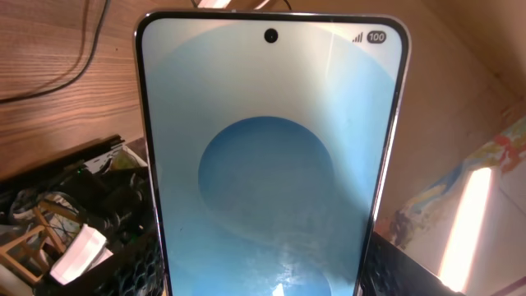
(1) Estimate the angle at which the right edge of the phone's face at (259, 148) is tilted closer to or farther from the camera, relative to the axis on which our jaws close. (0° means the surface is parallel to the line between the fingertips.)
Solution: Closer to the camera by 2°
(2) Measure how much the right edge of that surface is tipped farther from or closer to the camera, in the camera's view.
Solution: Closer to the camera by 3°
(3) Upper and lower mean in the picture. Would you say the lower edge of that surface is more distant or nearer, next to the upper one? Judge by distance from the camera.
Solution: More distant
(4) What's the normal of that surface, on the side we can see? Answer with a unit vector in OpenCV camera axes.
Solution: [-0.03, 0.34, -0.94]
